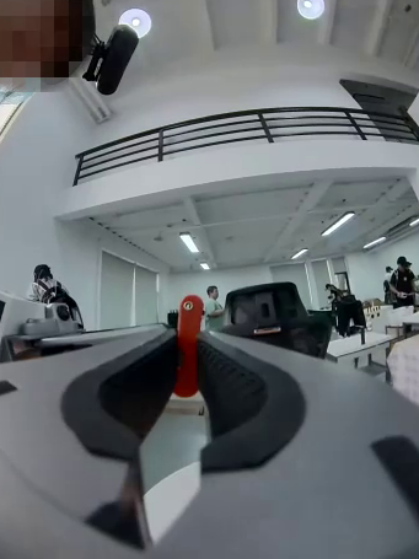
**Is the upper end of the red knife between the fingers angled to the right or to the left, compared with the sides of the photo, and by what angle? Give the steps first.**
Ends: upper (191,295); lower (186,397)
Result: To the right by 2 degrees

